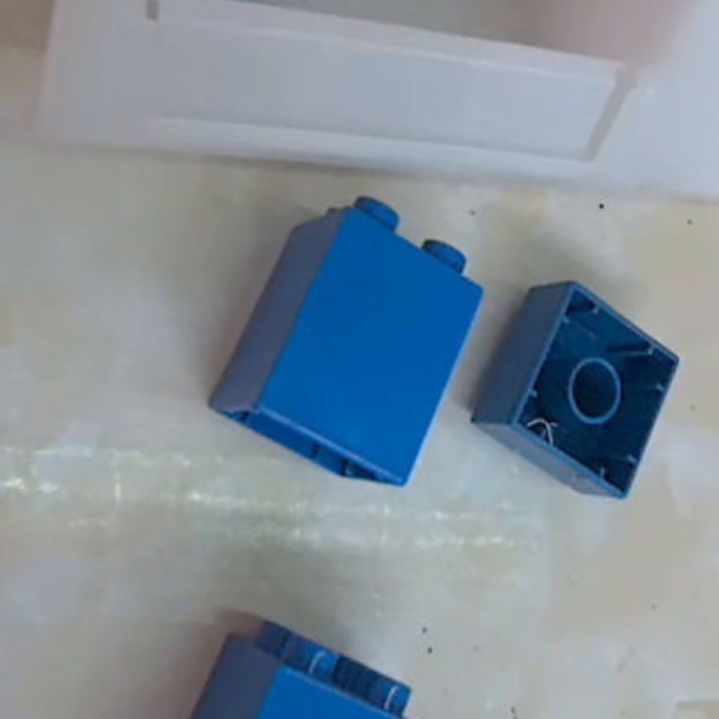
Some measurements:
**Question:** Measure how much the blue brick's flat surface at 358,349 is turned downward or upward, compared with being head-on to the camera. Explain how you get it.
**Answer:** Normal (right, down, forward): x=0.35, y=-0.03, z=-0.94
Result: Up by 2°.

